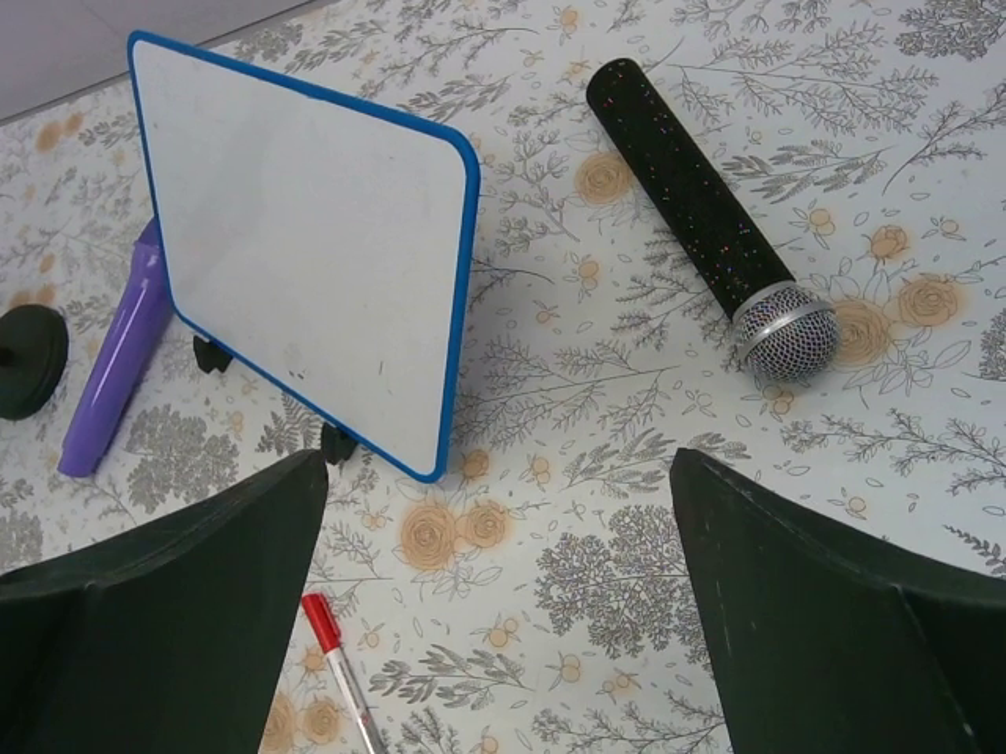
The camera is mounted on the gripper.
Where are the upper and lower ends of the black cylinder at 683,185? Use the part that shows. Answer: 602,67 and 761,299
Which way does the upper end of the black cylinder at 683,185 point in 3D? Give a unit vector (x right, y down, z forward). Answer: (-0.38, -0.84, 0.38)
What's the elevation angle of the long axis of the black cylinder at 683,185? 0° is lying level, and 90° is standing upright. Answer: 1 degree.
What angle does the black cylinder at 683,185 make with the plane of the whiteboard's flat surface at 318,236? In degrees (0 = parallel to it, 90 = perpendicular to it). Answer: 21 degrees.
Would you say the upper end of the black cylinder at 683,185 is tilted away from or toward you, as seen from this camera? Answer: Away from me.
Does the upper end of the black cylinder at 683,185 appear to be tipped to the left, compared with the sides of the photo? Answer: Yes.
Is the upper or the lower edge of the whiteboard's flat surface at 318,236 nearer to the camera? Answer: The upper edge.
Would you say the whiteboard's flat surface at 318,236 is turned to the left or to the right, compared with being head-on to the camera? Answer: To the left.
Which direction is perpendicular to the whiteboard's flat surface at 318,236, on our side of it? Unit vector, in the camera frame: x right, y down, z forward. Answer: (-0.59, 0.36, -0.72)
